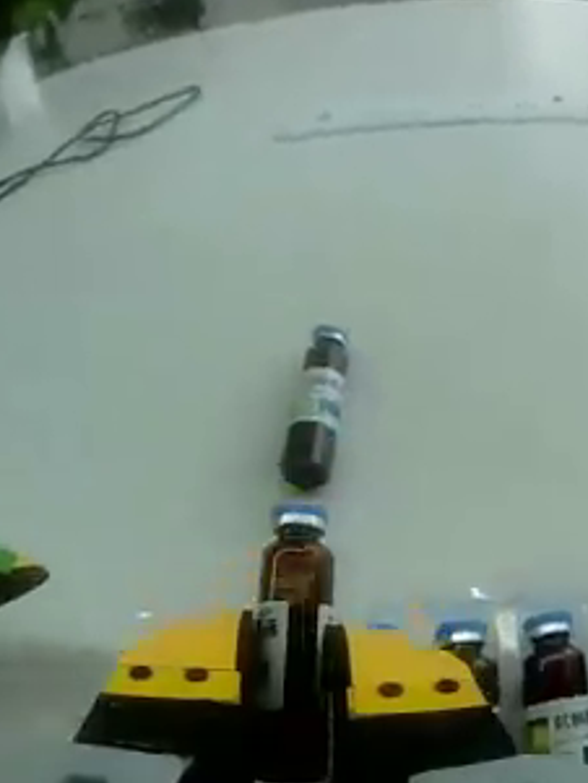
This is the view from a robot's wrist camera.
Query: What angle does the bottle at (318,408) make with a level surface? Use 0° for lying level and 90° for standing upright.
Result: 0°
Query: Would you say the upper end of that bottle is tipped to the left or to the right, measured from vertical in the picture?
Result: to the right
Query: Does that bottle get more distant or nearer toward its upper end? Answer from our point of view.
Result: more distant
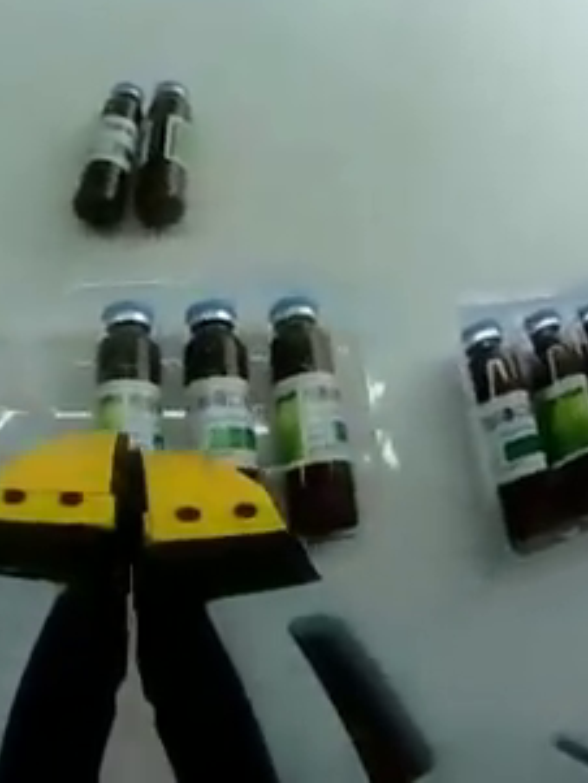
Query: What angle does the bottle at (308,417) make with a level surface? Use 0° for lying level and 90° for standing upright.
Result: 3°
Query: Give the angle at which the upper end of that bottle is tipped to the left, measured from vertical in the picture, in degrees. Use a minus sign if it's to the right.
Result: 7
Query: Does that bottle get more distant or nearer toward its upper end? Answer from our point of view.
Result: more distant
